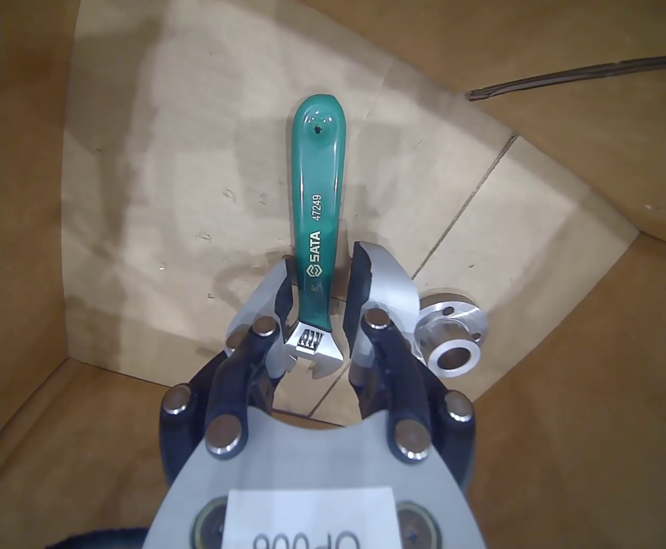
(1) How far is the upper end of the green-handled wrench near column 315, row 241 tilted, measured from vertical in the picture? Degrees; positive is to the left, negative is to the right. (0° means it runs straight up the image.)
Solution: -2
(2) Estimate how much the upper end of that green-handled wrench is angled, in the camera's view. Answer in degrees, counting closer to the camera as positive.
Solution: 31
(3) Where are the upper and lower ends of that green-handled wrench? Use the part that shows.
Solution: column 320, row 94 and column 309, row 378
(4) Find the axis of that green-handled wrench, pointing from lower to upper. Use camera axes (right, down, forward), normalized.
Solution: (0.07, -0.86, -0.51)
